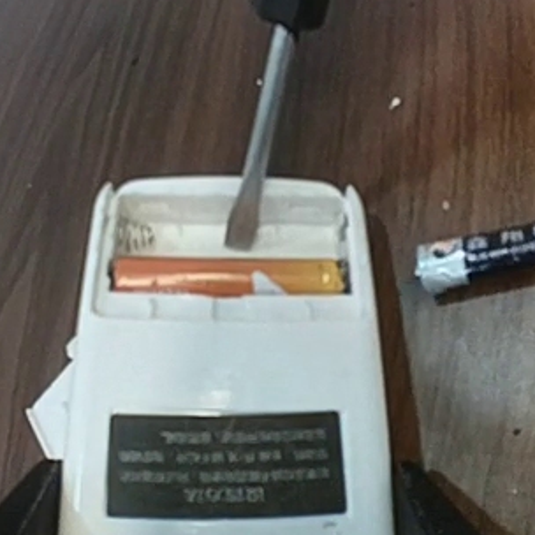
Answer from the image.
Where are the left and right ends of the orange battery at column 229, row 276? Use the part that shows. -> column 113, row 275 and column 345, row 274
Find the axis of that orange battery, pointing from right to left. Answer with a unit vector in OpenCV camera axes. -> [-1.00, 0.01, -0.10]
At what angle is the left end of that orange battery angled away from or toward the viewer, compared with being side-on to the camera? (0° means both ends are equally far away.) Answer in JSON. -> {"direction": "toward", "degrees": 2}
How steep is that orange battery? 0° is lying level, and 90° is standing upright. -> 33°
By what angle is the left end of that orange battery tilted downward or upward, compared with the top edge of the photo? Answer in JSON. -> {"direction": "none", "degrees": 0}
